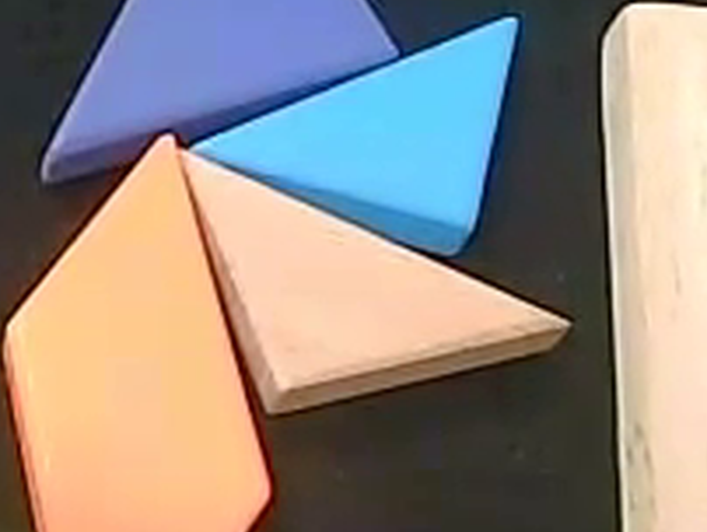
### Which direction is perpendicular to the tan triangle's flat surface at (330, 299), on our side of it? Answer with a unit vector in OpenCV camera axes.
x=0.27, y=-0.47, z=-0.84

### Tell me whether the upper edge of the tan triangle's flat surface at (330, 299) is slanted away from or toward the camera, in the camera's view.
Away.

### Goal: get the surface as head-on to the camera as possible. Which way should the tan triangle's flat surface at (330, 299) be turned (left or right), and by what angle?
Turn it left by 17°.

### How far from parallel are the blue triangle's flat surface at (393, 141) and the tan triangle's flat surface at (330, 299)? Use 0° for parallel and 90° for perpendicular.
3°.

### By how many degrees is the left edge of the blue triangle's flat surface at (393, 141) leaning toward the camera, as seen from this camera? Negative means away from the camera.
17

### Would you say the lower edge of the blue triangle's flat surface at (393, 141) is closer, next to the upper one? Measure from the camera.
Yes.

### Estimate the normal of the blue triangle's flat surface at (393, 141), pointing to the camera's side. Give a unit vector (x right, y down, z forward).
x=0.23, y=-0.48, z=-0.85

